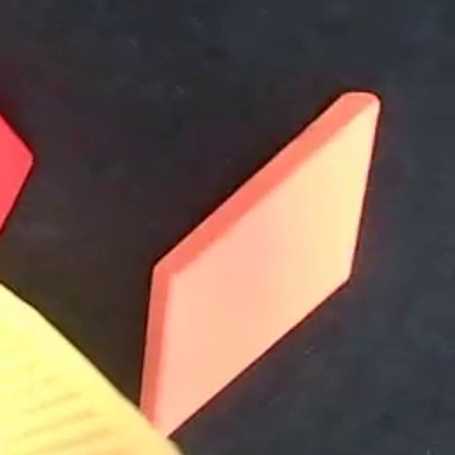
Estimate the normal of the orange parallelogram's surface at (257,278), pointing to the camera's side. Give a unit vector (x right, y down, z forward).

[0.50, 0.42, -0.76]

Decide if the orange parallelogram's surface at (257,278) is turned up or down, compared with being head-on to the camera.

Down

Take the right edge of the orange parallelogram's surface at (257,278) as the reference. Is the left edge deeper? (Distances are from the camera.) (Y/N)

N

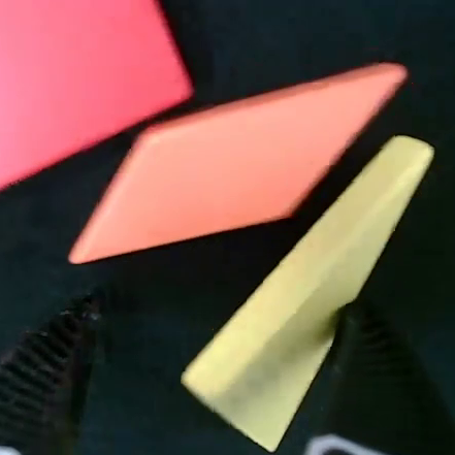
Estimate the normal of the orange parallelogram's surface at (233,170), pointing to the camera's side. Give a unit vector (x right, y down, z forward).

[0.27, 0.53, -0.81]

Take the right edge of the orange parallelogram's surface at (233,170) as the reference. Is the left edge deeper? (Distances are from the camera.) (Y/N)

N

